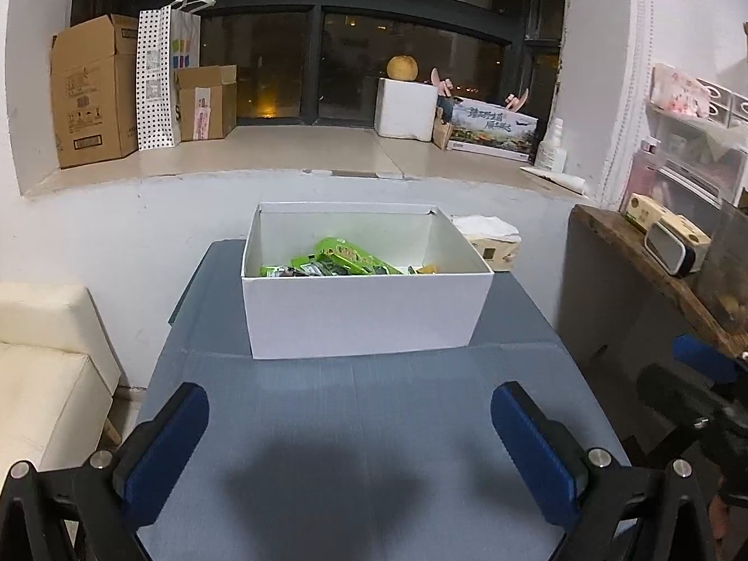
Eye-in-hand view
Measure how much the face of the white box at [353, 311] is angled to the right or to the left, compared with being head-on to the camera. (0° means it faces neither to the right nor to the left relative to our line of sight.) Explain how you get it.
Normal (right, down, forward): x=0.20, y=0.58, z=-0.79
Result: 12° right
